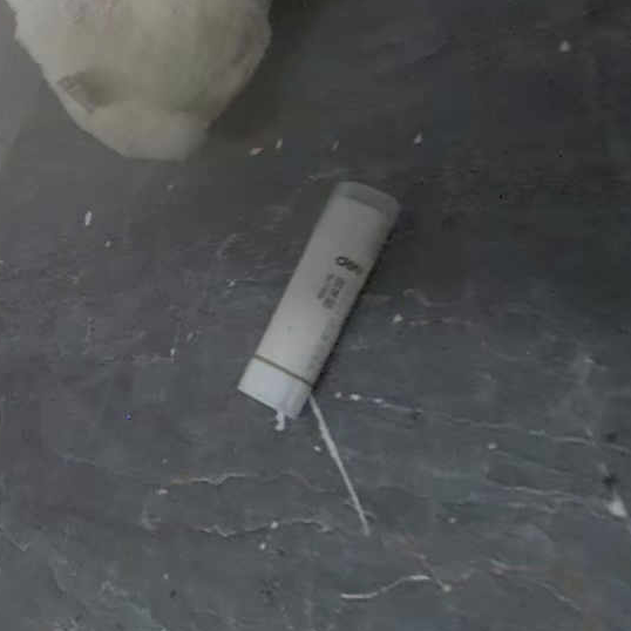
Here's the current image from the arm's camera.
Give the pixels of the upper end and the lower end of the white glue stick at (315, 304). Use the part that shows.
(372, 187) and (260, 418)
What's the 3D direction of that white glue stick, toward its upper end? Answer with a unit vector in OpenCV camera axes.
x=0.43, y=-0.90, z=0.10
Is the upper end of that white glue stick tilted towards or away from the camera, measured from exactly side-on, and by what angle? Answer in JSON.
{"direction": "away", "degrees": 7}
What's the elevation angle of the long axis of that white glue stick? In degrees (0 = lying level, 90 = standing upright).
0°
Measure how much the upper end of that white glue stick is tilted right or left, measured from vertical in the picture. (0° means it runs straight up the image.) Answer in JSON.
{"direction": "right", "degrees": 26}
